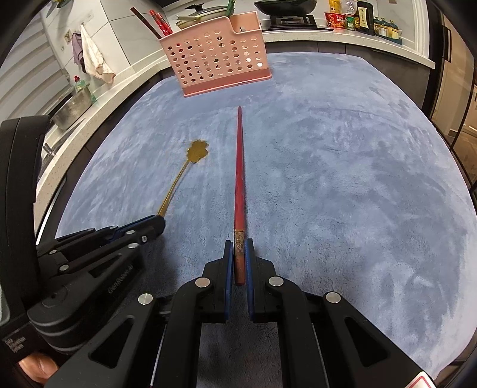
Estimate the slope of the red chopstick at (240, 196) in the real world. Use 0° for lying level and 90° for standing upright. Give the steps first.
Ends: upper (240, 106); lower (239, 285)
Axis, lower to upper (right, down, forward): (0.01, -0.78, 0.63)
Up: (-0.24, -0.55, -0.80)
Result: 4 degrees
